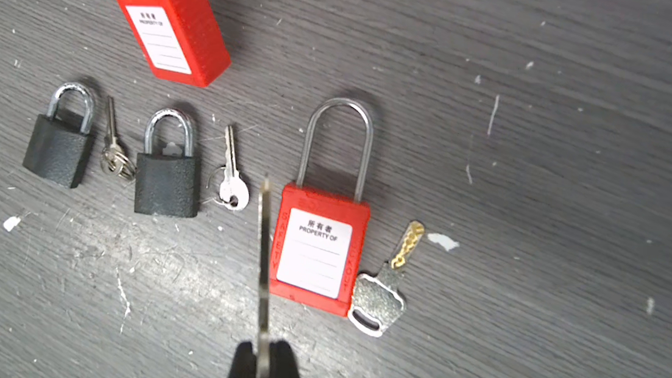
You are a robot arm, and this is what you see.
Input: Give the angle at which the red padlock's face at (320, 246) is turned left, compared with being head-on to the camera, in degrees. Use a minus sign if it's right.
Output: 5
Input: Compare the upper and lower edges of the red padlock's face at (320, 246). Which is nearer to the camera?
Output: upper
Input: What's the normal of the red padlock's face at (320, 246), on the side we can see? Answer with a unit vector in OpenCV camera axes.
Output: x=-0.05, y=0.11, z=-0.99
